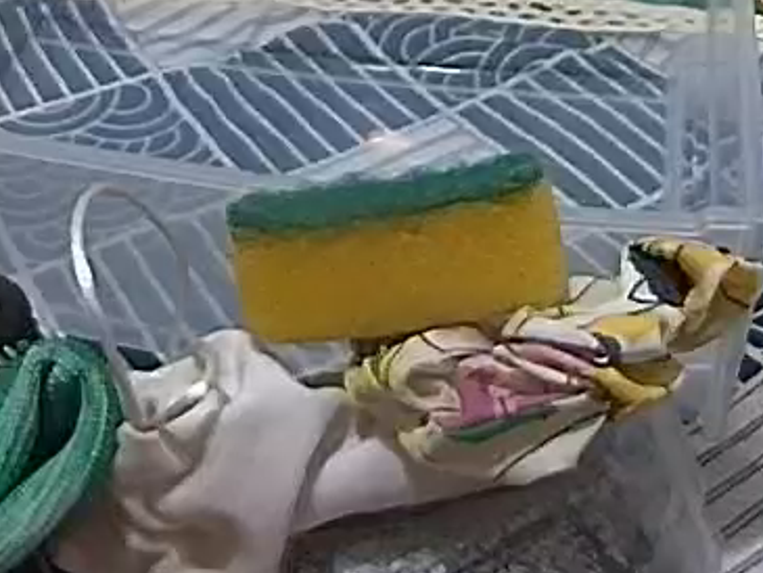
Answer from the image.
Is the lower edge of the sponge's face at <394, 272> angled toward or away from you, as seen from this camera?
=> away from me
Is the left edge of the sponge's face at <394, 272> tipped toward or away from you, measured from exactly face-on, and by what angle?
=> away from me by 11 deg
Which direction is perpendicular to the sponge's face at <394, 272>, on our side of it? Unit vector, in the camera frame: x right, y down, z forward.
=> (-0.20, 0.26, -0.94)
